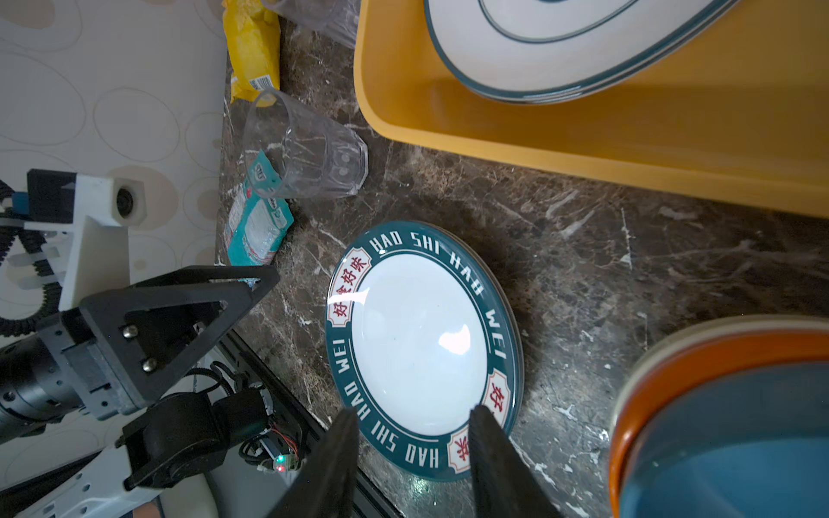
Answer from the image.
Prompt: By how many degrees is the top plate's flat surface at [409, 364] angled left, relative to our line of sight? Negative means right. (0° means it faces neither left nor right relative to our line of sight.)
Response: 34

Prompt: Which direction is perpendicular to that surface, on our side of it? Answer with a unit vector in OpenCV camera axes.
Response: (-0.53, -0.03, -0.85)

